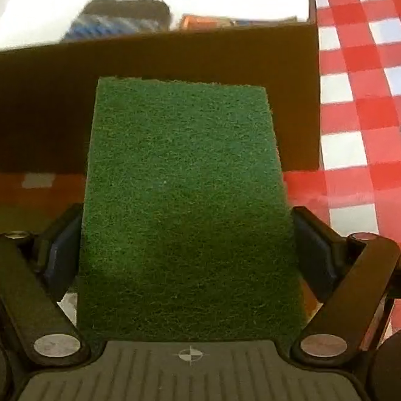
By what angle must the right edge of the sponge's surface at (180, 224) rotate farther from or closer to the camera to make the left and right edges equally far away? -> turn it 3° closer to the camera
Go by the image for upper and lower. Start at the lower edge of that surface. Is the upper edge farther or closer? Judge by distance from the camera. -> farther
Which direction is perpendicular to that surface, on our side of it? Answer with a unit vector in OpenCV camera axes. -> (0.08, -0.47, -0.88)
